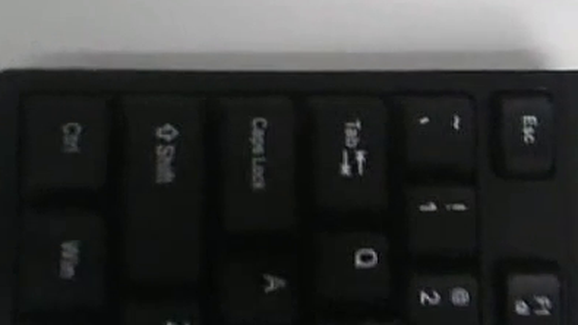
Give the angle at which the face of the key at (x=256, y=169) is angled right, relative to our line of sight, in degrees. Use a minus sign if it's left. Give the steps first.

Normal (right, down, forward): [-0.03, -0.19, -0.98]
Result: -4

